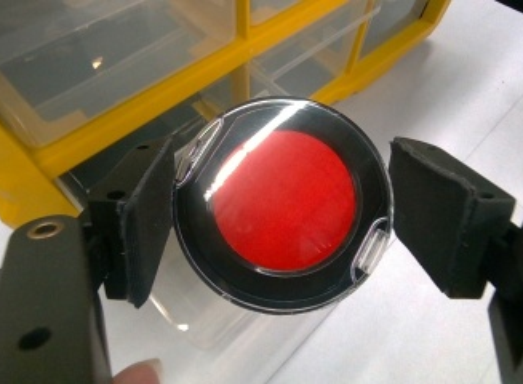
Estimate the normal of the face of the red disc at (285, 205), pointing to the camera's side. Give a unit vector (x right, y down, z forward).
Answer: (0.02, -0.17, -0.99)
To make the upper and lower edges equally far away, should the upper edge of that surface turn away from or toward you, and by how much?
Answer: Turn it 7° toward me
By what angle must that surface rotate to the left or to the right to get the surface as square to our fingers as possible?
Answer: Turn it 1° left
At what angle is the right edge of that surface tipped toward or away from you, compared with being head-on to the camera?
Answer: 5° away
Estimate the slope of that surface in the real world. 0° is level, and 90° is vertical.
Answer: 19°
